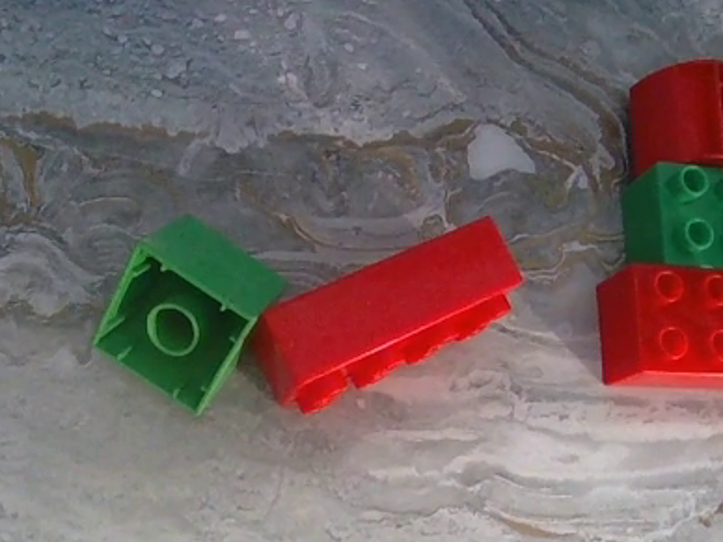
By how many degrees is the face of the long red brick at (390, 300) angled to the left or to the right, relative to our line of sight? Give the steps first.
Normal (right, down, forward): [0.22, -0.35, -0.91]
Result: 16° right
